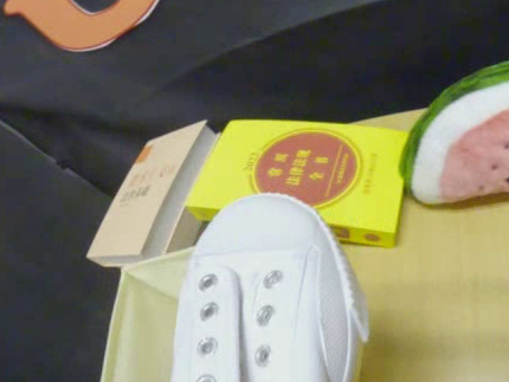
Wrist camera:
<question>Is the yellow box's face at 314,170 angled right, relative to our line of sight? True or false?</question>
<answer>false</answer>
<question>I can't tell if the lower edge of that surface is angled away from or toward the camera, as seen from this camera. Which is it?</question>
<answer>toward the camera</answer>
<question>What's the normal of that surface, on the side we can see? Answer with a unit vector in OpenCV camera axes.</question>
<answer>[-0.29, -0.56, -0.78]</answer>
